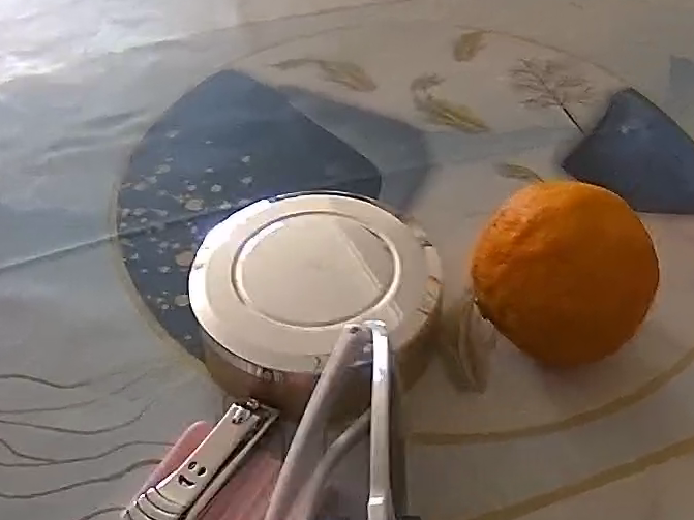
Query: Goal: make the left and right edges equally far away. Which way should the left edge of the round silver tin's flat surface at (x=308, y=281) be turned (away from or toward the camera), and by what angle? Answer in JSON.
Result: {"turn": "toward", "degrees": 5}
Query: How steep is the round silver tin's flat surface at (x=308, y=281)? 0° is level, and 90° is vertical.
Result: 1°.
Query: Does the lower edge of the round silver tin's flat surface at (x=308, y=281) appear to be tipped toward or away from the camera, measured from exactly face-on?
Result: Toward.
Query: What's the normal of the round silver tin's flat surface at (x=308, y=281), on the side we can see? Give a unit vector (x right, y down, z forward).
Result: [-0.03, -0.70, -0.72]
